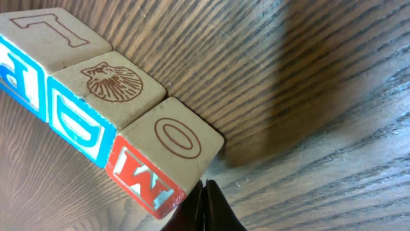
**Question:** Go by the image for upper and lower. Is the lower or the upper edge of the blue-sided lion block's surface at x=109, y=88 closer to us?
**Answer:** Lower.

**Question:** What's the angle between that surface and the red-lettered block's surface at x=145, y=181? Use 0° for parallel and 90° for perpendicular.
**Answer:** 85°.

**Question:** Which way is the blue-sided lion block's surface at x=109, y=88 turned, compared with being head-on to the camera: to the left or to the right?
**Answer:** Right.

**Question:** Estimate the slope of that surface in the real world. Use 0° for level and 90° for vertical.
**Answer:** 89°.

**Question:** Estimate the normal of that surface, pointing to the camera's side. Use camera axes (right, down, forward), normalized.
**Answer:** x=0.48, y=-0.63, z=-0.62

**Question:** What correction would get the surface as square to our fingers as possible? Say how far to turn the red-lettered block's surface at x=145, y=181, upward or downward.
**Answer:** Turn it up by 1°.

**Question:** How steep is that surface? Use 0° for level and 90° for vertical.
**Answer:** 7°.

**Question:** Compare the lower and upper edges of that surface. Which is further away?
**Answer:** Lower.

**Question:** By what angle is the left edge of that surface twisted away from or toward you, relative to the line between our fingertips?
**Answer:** Away by 23°.

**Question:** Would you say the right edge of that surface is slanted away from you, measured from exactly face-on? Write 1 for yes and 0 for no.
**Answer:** 0

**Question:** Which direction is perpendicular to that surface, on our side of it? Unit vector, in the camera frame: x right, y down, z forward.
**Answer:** x=-0.39, y=0.39, z=-0.83

